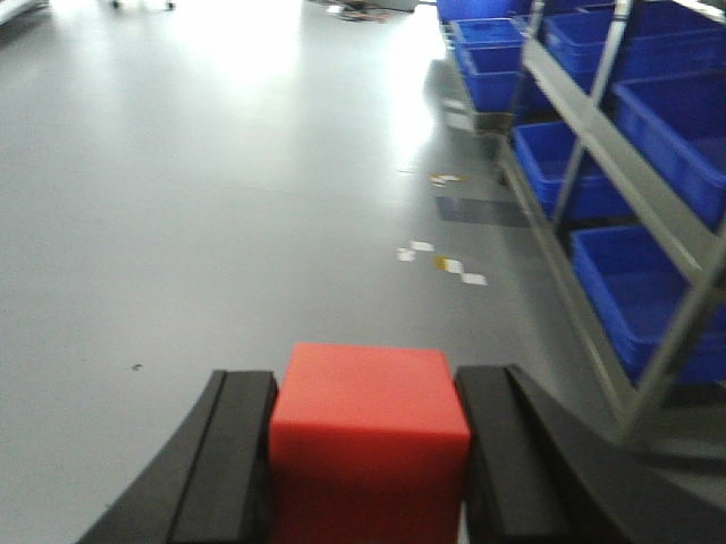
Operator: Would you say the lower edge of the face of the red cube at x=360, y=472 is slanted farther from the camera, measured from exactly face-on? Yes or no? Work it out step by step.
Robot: Normal (right, down, forward): x=-0.01, y=0.38, z=-0.93
Result: Yes
